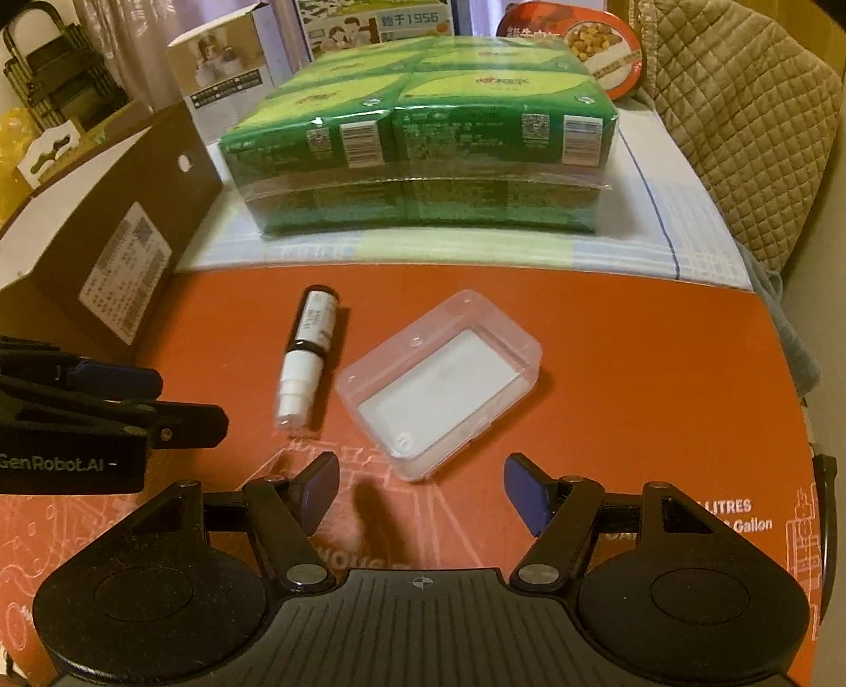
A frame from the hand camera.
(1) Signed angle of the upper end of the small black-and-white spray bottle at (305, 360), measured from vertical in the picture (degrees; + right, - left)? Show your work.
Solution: Ends: upper (325, 287); lower (288, 434)
Result: 14
